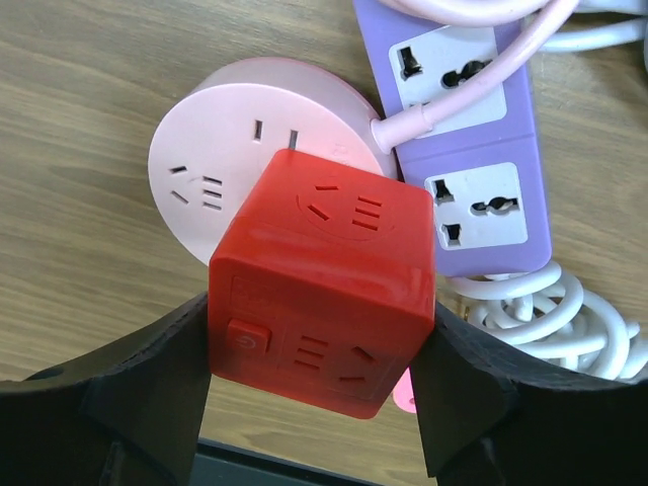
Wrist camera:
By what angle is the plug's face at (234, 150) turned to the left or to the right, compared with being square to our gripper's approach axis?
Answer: left by 11 degrees
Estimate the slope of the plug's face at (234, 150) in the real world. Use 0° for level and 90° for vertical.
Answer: 11 degrees
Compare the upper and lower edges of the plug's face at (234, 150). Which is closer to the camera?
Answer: upper
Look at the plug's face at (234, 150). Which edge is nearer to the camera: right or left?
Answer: right
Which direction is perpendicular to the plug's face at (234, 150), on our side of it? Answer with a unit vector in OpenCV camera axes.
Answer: [-0.19, 0.56, -0.81]
